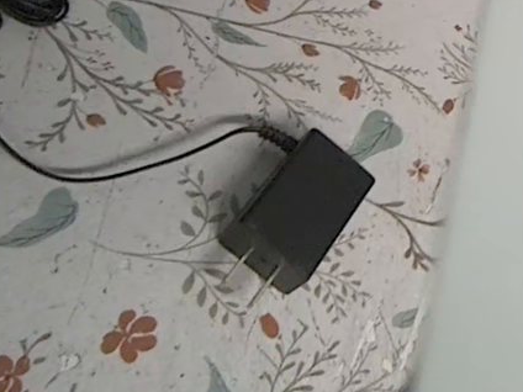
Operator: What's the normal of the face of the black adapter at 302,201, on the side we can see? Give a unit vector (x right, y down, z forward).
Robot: (0.32, -0.29, -0.90)
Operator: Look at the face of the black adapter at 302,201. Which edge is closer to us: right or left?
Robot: left
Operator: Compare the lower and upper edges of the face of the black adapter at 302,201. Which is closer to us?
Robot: lower
